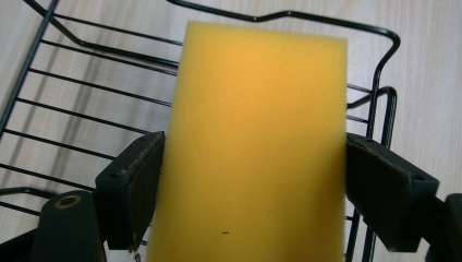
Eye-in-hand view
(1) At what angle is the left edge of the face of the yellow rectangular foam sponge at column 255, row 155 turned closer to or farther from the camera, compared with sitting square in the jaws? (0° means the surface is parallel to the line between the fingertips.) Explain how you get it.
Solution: Normal (right, down, forward): [0.01, -0.15, -0.99]
Line between the fingertips: [1.00, 0.00, 0.00]
Result: 0°
